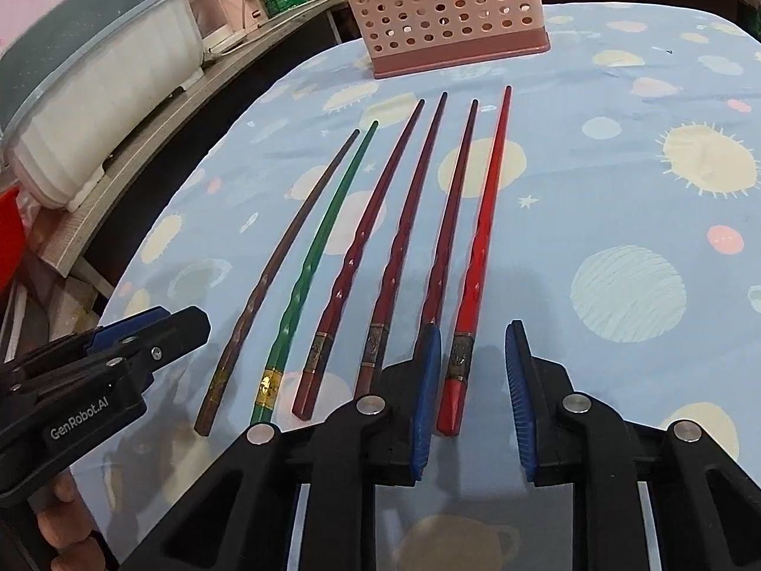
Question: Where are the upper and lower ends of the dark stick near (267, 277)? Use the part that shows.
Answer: (358, 129) and (200, 434)

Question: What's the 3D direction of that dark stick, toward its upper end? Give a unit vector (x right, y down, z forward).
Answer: (0.33, -0.84, 0.44)

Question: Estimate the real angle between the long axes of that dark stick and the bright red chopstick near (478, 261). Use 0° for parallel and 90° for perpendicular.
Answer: 3°

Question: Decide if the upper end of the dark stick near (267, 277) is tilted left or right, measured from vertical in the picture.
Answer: Right

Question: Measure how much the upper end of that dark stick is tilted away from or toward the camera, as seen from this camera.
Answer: Away from the camera by 25°

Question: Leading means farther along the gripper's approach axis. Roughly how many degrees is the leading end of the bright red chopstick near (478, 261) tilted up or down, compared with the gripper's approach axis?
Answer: Up by 37°

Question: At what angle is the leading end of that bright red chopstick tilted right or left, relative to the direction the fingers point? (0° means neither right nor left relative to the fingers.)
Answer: Right by 11°

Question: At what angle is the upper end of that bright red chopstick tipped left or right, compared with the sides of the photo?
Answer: Right by 10°

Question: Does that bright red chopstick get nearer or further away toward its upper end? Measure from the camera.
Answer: Further away

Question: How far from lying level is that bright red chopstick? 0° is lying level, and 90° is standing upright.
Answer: 0°

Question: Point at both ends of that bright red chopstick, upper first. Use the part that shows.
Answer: (508, 86) and (446, 436)

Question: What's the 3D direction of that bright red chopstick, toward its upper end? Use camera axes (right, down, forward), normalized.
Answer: (0.29, -0.84, 0.47)

